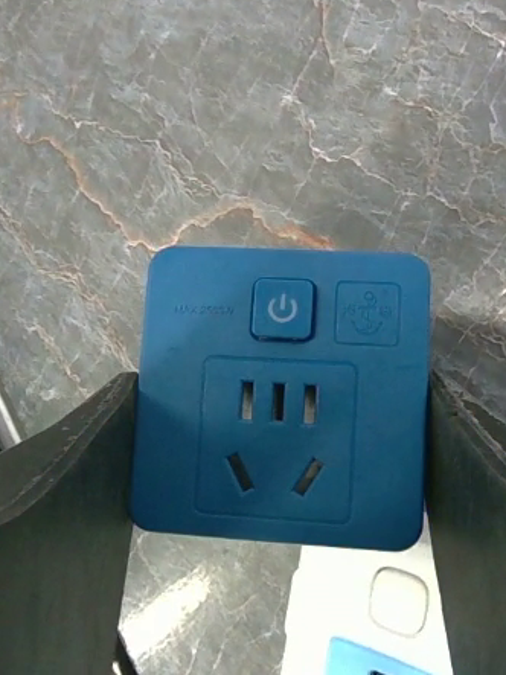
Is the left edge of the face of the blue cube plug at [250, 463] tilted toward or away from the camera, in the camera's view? away from the camera
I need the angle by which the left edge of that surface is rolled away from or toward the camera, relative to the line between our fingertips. 6 degrees away from the camera
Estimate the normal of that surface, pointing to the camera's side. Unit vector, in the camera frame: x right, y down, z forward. [-0.15, -0.12, -0.98]
